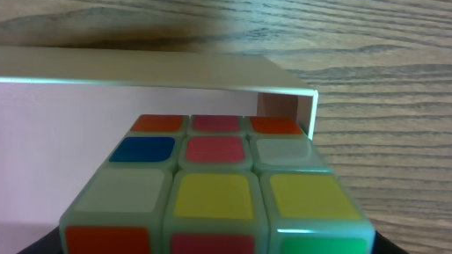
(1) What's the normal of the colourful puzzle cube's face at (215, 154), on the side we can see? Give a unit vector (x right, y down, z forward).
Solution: x=0.05, y=-0.90, z=-0.43
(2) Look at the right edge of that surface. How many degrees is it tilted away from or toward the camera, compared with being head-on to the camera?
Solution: away by 4 deg
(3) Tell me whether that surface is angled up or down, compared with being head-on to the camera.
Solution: up
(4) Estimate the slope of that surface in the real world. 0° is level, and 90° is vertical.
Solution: 85 deg
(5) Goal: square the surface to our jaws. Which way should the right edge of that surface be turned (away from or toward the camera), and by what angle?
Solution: turn it toward the camera by 2 deg
